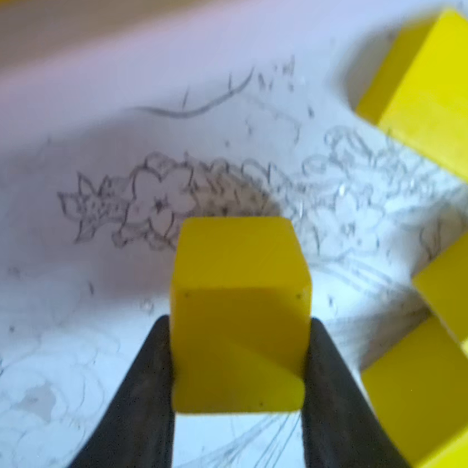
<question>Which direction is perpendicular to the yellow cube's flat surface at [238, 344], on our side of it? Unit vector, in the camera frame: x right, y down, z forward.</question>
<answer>[0.03, 0.45, -0.89]</answer>
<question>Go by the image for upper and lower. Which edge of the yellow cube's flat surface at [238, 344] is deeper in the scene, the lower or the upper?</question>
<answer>The lower edge.</answer>
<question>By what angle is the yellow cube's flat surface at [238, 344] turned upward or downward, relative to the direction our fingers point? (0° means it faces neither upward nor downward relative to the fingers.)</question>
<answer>15 degrees upward.</answer>
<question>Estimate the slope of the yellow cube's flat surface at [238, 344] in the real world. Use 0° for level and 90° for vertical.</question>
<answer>2 degrees.</answer>
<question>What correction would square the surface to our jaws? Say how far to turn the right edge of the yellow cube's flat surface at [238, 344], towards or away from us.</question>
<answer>Turn it 3 degrees towards us.</answer>
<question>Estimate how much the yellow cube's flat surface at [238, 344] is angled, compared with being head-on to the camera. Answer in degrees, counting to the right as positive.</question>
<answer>3</answer>
